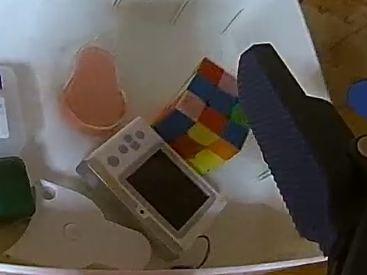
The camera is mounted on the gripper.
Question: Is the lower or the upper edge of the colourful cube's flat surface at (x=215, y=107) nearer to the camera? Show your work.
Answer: Normal (right, down, forward): (0.45, -0.41, -0.79)
Result: lower

